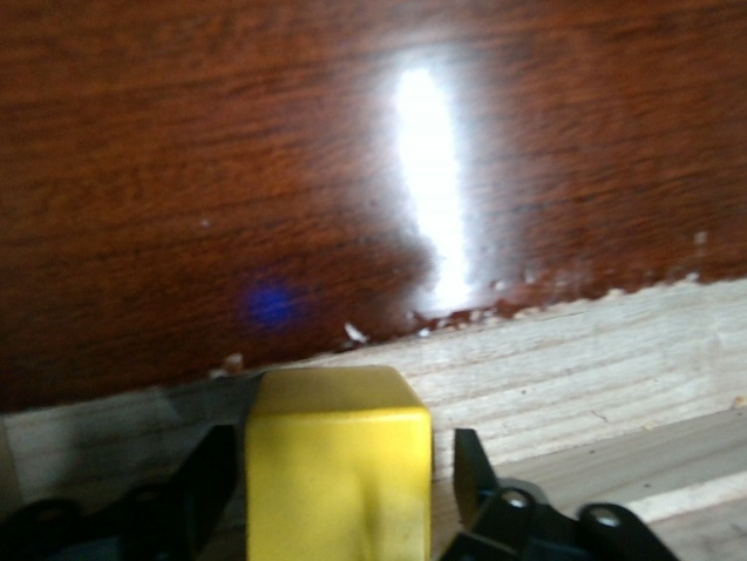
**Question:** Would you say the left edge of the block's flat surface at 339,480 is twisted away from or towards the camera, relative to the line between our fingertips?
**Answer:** Towards

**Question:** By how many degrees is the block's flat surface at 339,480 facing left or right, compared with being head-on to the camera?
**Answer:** 6° right

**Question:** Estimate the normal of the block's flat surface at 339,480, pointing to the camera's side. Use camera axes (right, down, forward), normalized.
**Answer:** (0.16, 0.00, -0.99)

